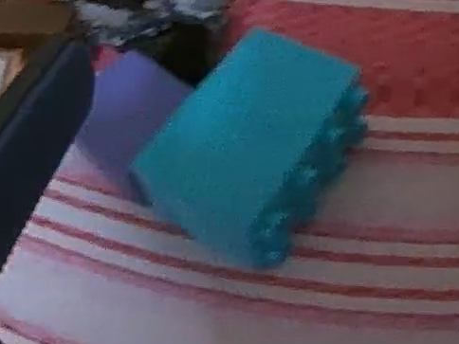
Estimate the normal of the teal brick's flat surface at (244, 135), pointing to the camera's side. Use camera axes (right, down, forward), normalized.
x=-0.13, y=-0.49, z=-0.86
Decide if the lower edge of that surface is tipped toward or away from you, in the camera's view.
toward me
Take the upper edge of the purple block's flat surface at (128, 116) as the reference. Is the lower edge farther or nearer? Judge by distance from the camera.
nearer
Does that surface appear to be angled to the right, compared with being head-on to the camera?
no
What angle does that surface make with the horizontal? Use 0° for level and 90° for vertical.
1 degree
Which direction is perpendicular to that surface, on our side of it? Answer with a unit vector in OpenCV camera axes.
x=-0.14, y=-0.48, z=-0.87
